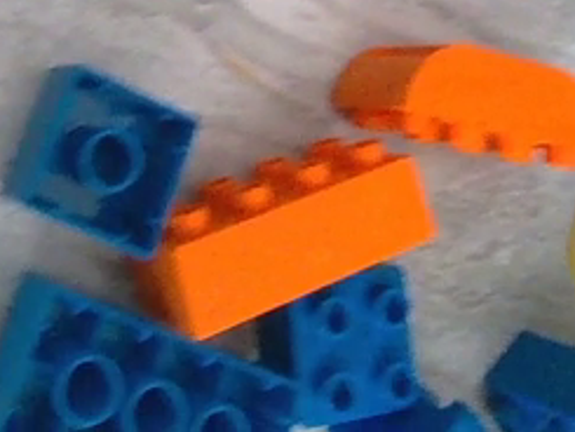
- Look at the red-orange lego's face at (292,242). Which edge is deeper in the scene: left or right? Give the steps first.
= Normal (right, down, forward): (0.50, 0.09, -0.86)
Result: The right edge
